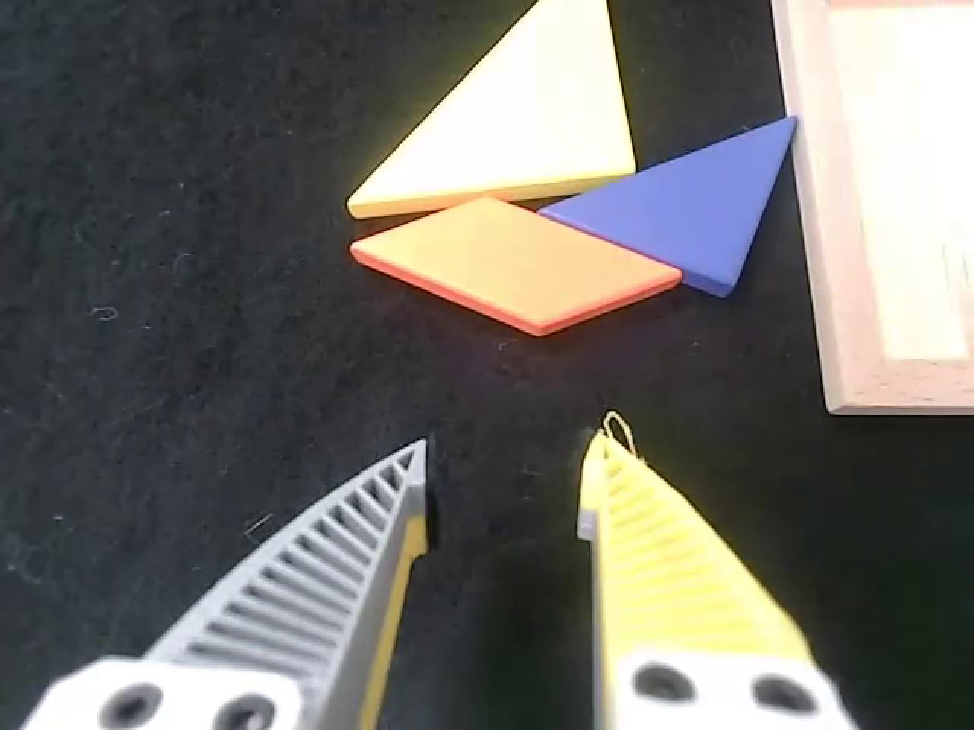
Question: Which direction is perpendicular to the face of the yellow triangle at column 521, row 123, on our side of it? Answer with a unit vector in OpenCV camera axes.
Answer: [-0.04, -0.26, -0.97]

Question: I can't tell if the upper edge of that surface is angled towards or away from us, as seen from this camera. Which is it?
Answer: Away

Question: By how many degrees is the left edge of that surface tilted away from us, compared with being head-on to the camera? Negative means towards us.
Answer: 0

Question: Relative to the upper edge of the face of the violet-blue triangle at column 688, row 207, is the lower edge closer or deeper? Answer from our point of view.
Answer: Closer

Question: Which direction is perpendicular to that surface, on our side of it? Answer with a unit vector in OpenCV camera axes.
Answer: [-0.05, -0.36, -0.93]

